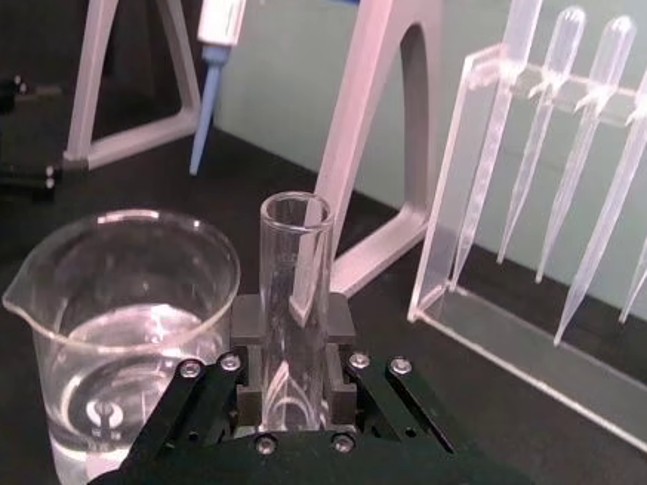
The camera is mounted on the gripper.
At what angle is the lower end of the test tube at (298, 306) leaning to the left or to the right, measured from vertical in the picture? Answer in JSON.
{"direction": "left", "degrees": 3}

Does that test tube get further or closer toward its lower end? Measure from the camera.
further

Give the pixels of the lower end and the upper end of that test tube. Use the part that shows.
(291, 431) and (303, 193)

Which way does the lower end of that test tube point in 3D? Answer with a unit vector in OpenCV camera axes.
x=-0.07, y=0.90, z=0.42

